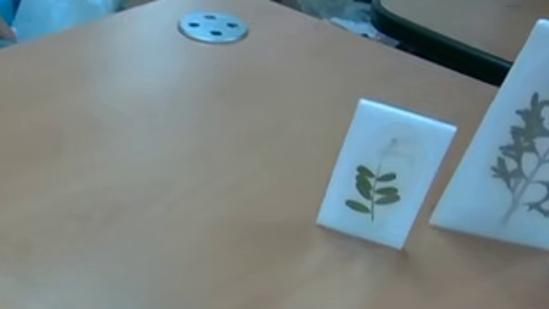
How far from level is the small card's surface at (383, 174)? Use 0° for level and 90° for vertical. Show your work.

Normal (right, down, forward): x=-0.22, y=0.41, z=-0.88
Up: x=0.21, y=-0.84, z=-0.49
Result: 88 degrees.

